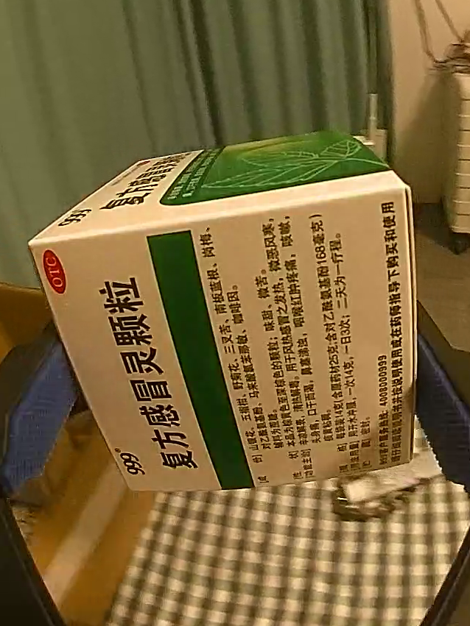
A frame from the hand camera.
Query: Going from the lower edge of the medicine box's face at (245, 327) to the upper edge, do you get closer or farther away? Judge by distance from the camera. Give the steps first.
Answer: Normal (right, down, forward): (-0.07, 0.48, -0.88)
Result: closer
